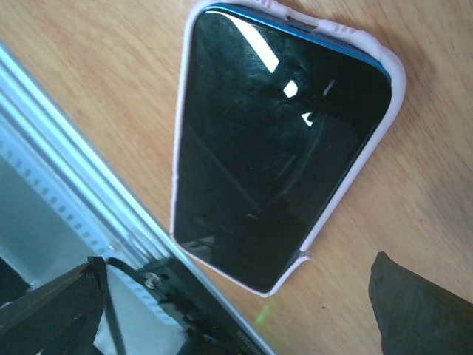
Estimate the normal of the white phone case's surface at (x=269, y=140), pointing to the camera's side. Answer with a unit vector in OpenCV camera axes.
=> x=-0.45, y=0.56, z=-0.70
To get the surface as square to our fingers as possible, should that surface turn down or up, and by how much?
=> Turn it up by 12°.
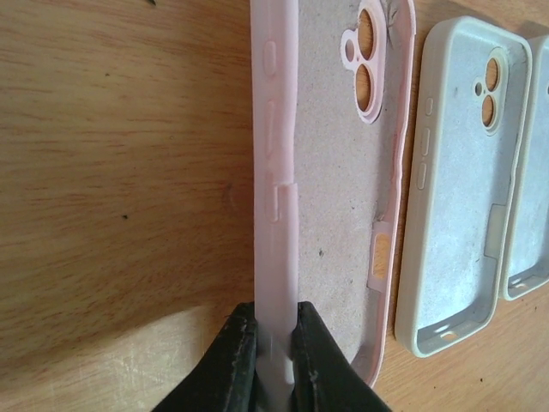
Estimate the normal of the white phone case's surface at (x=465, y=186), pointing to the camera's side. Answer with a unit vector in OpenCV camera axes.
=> x=0.53, y=0.17, z=-0.83
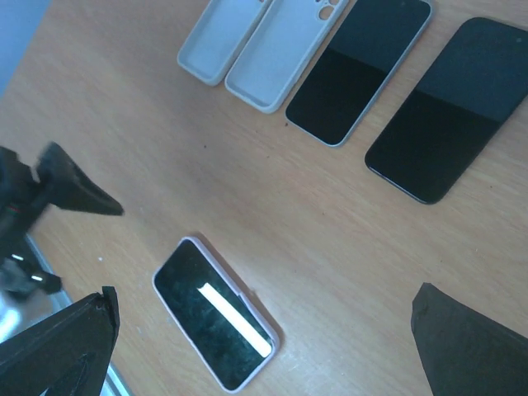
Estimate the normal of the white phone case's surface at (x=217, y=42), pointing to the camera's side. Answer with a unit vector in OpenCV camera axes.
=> x=-0.43, y=-0.16, z=-0.89
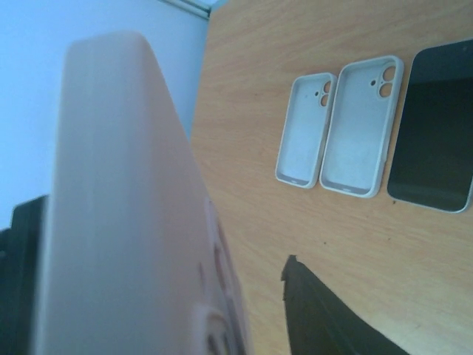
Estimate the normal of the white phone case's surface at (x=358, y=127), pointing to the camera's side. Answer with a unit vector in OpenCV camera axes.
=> x=-0.83, y=-0.11, z=-0.54
